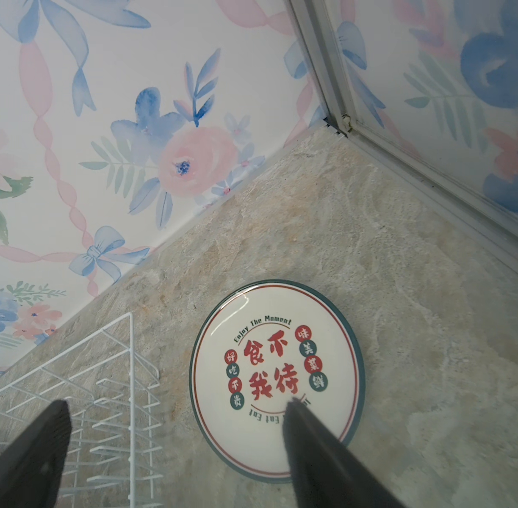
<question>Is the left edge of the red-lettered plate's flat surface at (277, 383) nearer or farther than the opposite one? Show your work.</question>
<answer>Normal (right, down, forward): x=-0.45, y=-0.48, z=-0.76
Result: farther</answer>
